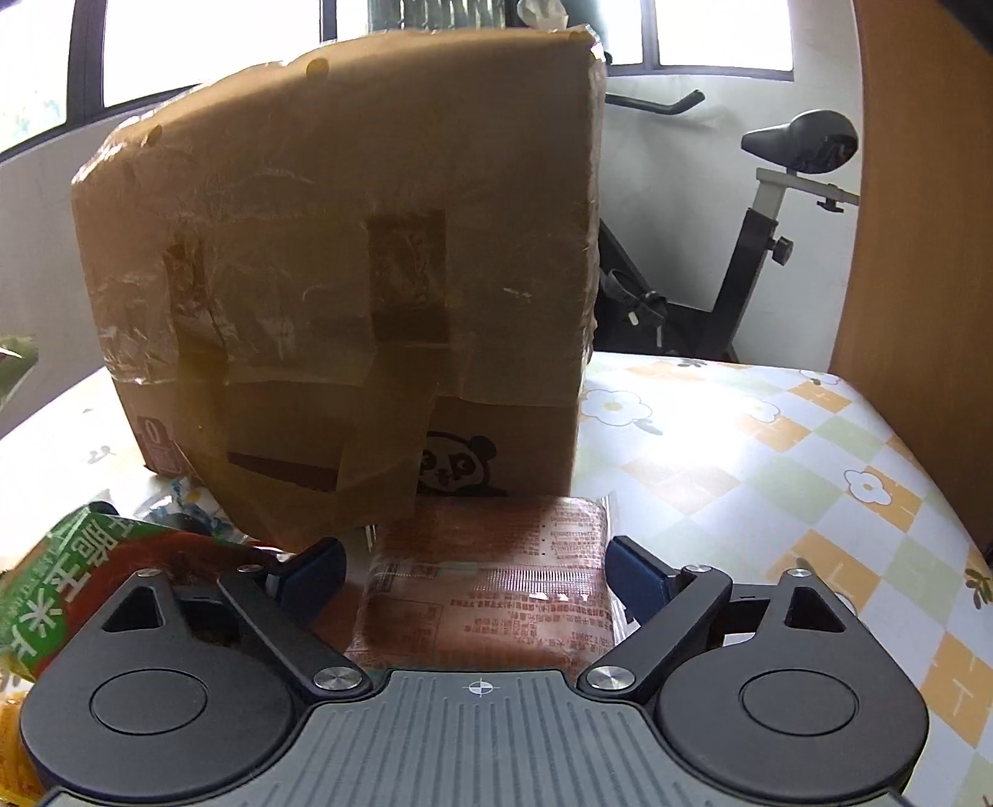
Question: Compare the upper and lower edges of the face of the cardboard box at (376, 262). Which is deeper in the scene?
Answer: lower

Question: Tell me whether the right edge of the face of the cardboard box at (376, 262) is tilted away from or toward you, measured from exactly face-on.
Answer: toward

